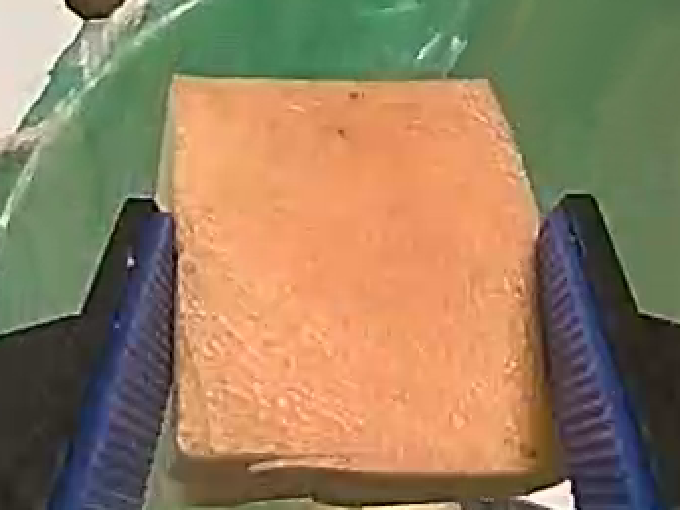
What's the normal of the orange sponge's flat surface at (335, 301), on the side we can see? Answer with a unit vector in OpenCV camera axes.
(0.08, -0.52, -0.85)
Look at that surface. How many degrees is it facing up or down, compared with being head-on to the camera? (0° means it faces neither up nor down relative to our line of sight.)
29 degrees up.
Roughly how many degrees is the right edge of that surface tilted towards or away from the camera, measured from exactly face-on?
5 degrees away.
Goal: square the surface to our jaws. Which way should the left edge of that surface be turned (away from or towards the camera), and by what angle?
Turn it 4 degrees away from the camera.
